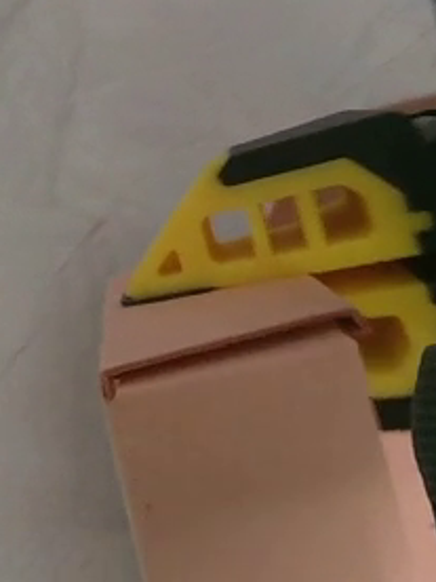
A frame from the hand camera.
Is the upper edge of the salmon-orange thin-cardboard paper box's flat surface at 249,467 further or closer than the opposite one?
closer
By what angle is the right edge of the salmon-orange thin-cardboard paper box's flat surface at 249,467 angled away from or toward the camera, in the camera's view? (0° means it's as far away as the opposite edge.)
9° away
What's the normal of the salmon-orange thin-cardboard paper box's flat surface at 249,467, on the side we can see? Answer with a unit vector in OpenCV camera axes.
(0.12, 0.11, -0.99)
